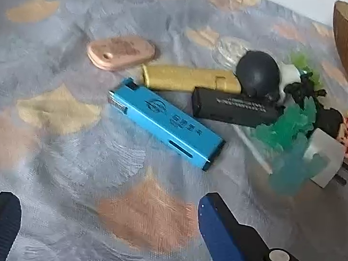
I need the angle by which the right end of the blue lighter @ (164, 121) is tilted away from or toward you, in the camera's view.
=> Toward by 16°.
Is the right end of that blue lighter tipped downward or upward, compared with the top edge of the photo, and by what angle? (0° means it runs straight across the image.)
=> Down by 34°.
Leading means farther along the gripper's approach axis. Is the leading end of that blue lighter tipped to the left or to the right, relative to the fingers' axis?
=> Left.
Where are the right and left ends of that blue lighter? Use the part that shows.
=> (215, 157) and (112, 86)
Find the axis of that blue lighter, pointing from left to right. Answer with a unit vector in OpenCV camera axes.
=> (0.80, 0.55, -0.22)
